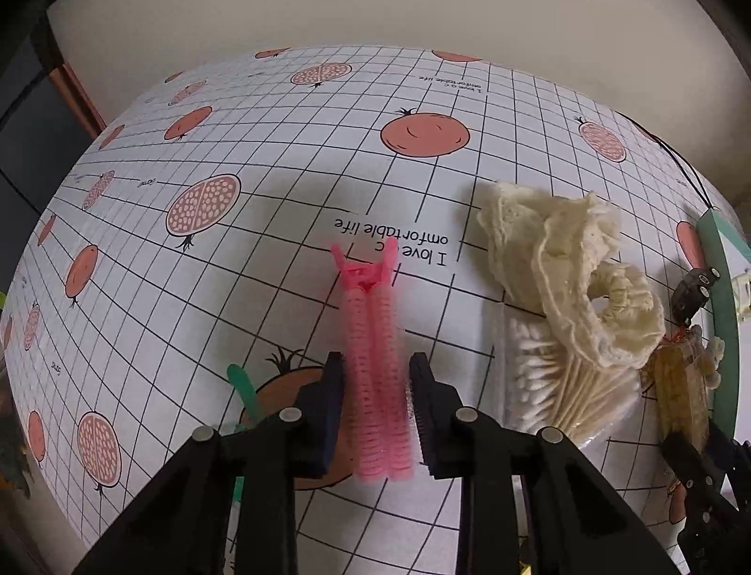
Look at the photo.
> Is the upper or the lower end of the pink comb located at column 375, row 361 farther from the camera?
the upper end
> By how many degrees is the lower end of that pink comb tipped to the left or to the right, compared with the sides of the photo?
to the right by 6 deg
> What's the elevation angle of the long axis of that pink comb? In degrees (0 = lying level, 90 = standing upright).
0 deg
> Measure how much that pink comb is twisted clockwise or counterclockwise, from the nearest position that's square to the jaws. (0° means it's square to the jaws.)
counterclockwise by 7 deg
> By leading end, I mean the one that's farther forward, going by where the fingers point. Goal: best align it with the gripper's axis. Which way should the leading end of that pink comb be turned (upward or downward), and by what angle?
turn it downward by 50 deg
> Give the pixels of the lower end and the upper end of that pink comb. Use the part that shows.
column 387, row 480 and column 363, row 240
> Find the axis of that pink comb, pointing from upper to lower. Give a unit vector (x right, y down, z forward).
[0.10, 0.91, -0.41]
